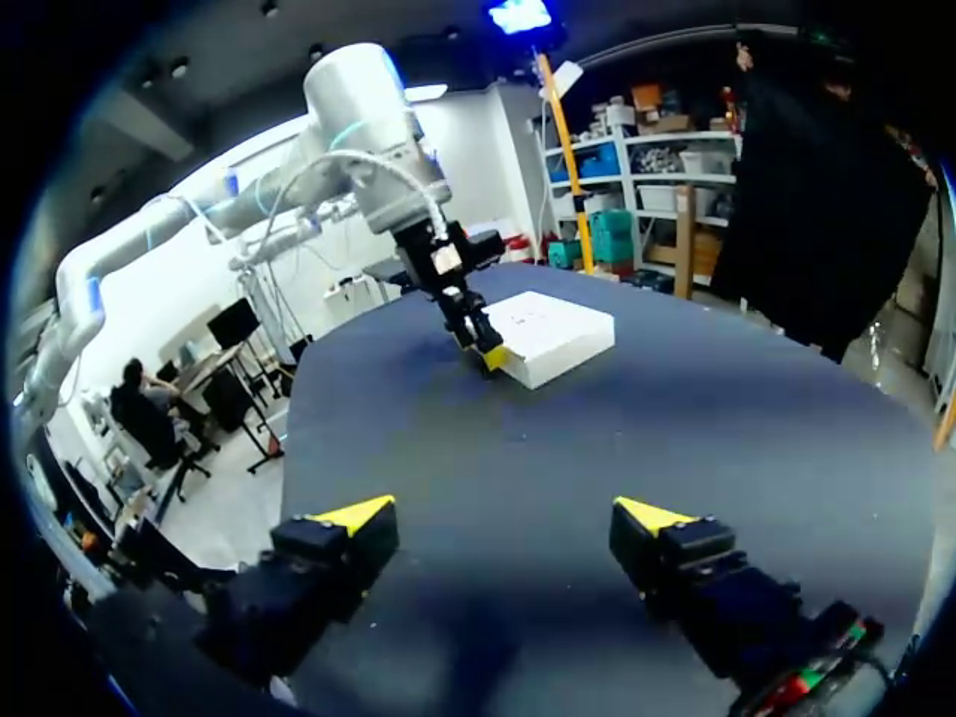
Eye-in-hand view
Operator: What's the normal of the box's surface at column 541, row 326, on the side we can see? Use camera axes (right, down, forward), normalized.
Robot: (-0.25, -0.85, -0.47)
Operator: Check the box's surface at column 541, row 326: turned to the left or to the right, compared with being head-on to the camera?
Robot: Left.
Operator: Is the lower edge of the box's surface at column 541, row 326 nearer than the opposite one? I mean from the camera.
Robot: Yes.
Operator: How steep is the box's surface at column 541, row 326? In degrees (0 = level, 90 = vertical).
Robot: 1°.
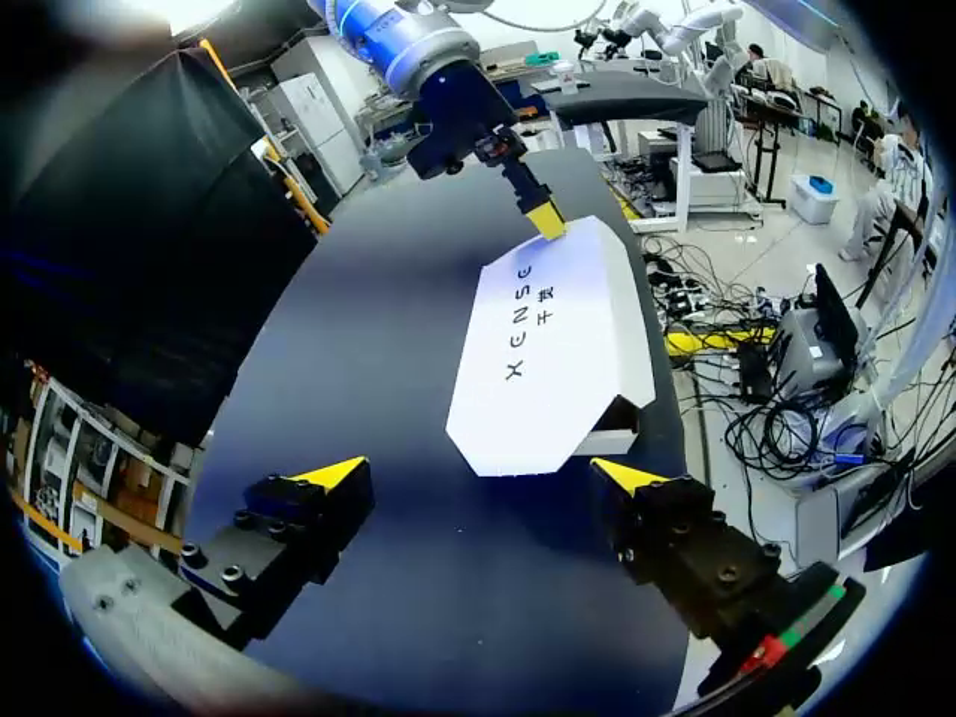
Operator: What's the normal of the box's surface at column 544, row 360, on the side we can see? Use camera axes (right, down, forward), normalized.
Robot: (-0.66, -0.49, -0.57)
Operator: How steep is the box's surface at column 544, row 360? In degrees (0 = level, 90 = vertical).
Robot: 23°.
